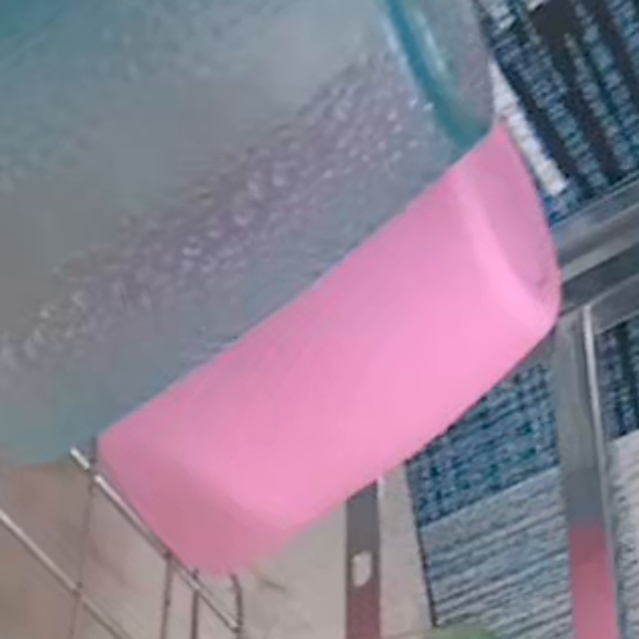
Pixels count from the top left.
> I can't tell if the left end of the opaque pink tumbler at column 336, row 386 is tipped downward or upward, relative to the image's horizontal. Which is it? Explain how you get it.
Ends: left column 141, row 533; right column 552, row 223
Result: down
